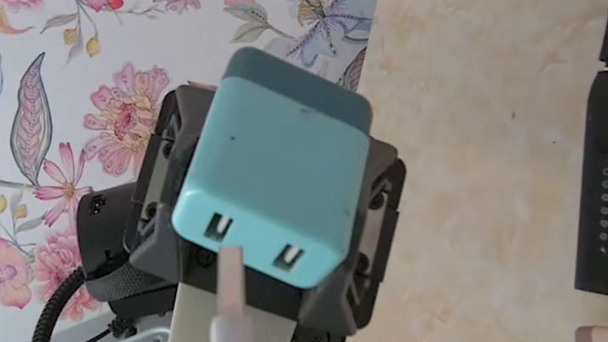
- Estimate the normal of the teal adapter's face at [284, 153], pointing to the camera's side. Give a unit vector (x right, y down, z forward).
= x=0.26, y=-0.32, z=-0.91
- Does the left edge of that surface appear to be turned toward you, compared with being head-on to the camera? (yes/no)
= yes
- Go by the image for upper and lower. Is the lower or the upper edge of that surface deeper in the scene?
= the upper edge
